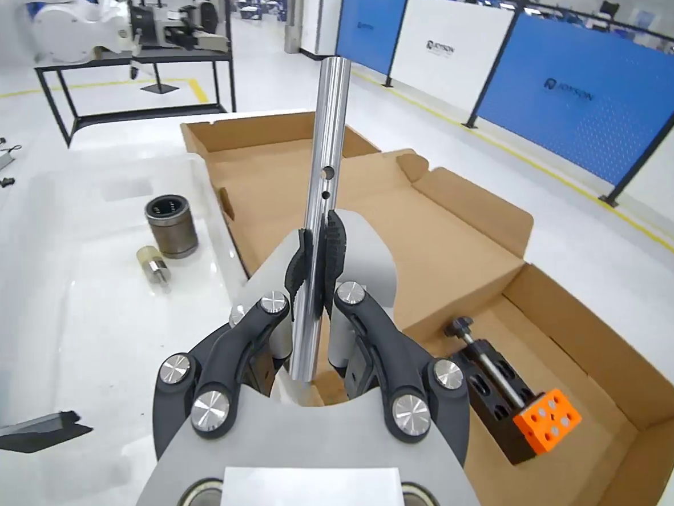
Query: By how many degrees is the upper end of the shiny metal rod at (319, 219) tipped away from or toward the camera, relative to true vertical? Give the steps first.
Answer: Ends: upper (338, 56); lower (300, 381)
Axis, lower to upper (right, down, forward): x=0.12, y=-0.98, z=-0.16
Up: x=0.14, y=-0.66, z=-0.74
Result: away from the camera by 39°
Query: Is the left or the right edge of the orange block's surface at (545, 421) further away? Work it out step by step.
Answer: Normal (right, down, forward): x=0.15, y=-0.66, z=-0.74
Result: the right edge
